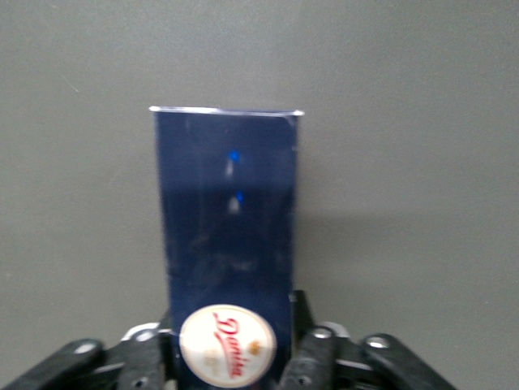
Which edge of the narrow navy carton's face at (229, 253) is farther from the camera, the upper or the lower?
Lower
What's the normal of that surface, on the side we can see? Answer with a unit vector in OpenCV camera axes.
(-0.04, 0.21, -0.98)
